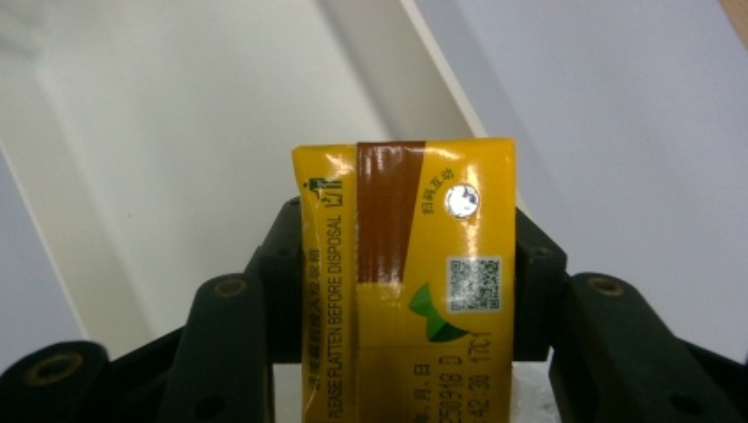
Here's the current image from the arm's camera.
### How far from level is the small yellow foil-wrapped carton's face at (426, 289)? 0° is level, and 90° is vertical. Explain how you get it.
Normal (right, down, forward): (0.01, 0.03, -1.00)
Up: (0.00, -0.08, -1.00)
Result: 6 deg

